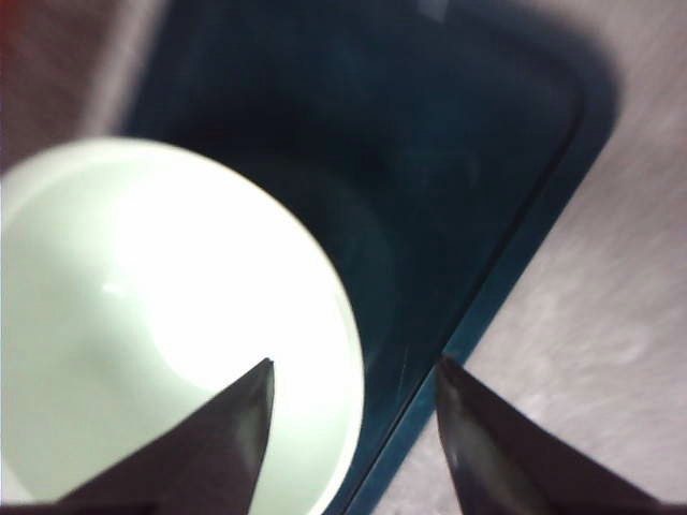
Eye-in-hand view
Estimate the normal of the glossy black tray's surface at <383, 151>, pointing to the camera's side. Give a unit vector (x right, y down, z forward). [-0.17, 0.19, -0.97]
